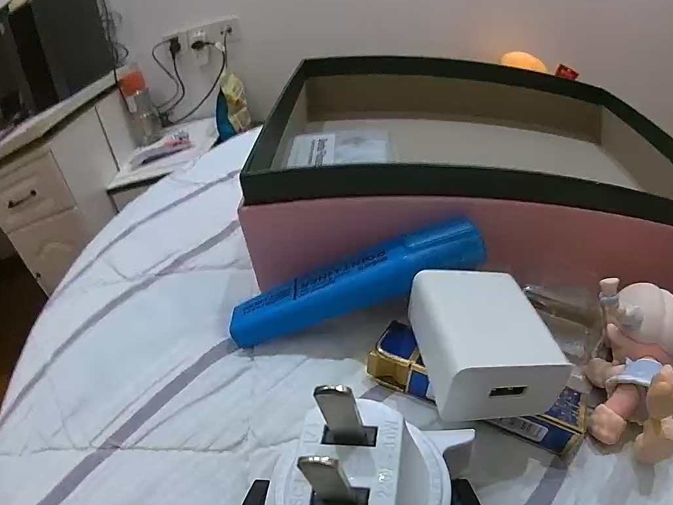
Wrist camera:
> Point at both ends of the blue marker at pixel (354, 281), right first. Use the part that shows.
(480, 233) and (230, 336)
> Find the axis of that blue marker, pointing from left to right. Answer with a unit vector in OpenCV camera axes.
[0.91, -0.39, -0.11]
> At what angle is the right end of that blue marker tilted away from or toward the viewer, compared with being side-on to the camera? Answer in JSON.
{"direction": "toward", "degrees": 7}
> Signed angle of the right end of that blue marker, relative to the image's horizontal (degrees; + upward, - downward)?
22
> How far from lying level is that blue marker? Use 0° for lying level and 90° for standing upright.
18°.
